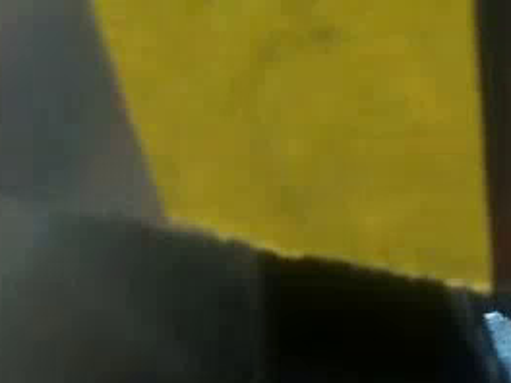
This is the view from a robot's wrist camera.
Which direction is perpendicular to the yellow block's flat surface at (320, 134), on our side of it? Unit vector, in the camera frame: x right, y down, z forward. (-0.51, 0.42, -0.75)
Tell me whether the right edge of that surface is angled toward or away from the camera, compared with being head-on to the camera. Toward
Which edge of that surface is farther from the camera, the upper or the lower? Lower
